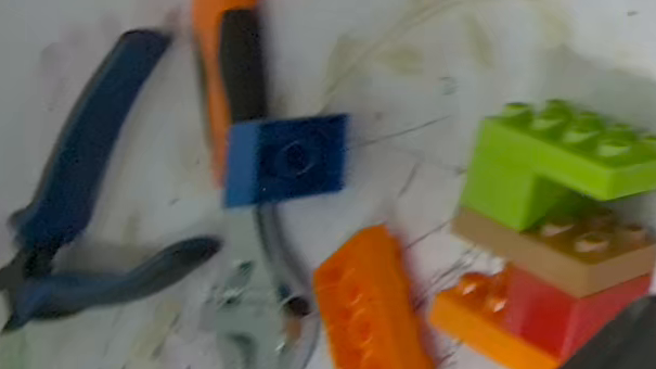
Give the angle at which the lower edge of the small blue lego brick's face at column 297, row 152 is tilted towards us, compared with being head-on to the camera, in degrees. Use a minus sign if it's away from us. -3
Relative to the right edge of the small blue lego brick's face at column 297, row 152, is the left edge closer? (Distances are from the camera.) yes
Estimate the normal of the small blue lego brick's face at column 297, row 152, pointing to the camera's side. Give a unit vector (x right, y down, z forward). [0.33, 0.08, -0.94]
